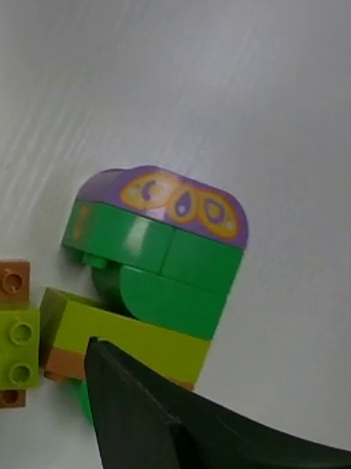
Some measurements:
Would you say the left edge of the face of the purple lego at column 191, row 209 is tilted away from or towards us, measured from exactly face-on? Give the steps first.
Normal (right, down, forward): [0.48, 0.05, -0.88]
Result: towards us
